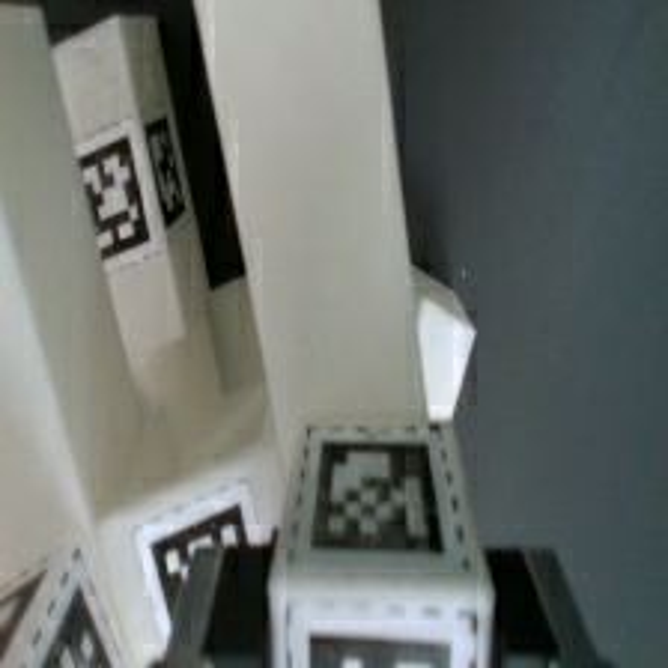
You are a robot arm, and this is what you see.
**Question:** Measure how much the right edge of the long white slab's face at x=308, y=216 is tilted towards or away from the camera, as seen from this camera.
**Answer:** 0°

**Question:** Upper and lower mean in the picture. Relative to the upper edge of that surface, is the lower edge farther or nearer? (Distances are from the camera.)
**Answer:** Farther

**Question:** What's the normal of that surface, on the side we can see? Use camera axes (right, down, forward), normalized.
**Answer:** (0.05, 0.32, -0.95)

